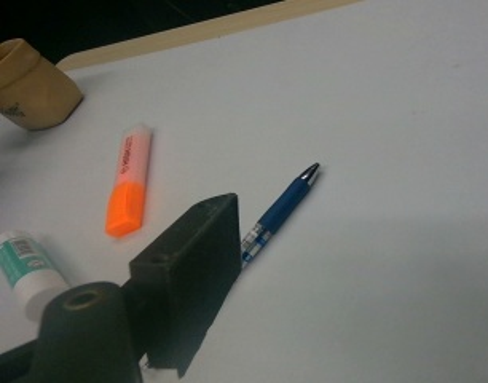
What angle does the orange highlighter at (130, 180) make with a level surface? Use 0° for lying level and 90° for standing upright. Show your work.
Ends: lower (121, 237); upper (139, 124)
Axis, upper to lower (right, down, forward): x=0.09, y=0.74, z=-0.67
Up: x=-0.51, y=-0.55, z=-0.66
Result: 1°

